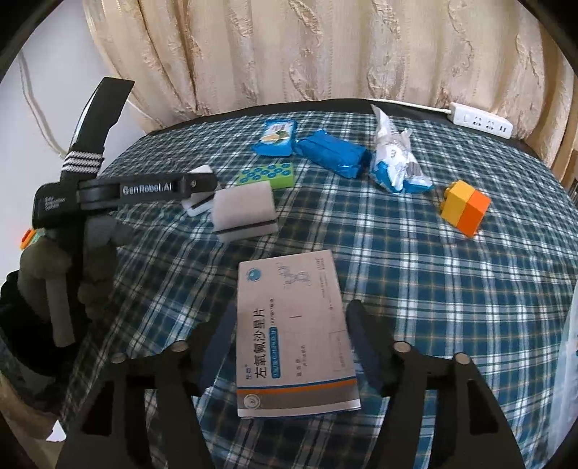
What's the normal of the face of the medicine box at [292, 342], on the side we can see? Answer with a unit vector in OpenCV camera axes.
x=-0.15, y=-0.71, z=-0.69
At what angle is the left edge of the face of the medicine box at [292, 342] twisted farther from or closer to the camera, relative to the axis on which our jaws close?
9 deg farther from the camera
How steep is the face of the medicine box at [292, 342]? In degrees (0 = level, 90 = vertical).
4 deg
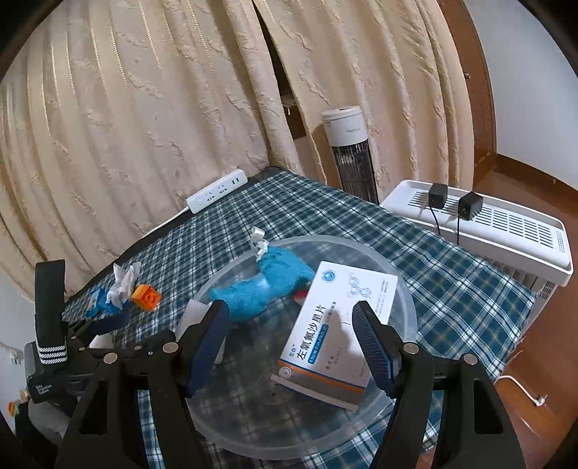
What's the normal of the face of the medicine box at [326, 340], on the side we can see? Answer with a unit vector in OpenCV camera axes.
x=-0.37, y=-0.61, z=-0.70
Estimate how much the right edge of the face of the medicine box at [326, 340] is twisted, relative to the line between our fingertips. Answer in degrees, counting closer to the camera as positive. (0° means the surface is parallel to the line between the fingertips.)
22
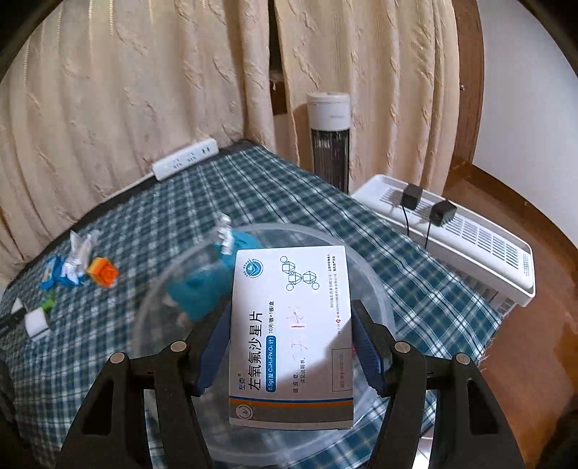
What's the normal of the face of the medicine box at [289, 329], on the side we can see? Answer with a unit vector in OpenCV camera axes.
x=-0.10, y=-0.59, z=-0.80
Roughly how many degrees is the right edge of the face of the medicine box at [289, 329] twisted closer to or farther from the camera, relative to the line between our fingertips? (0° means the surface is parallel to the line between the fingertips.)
6 deg closer to the camera
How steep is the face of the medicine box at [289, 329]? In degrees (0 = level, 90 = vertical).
12 deg
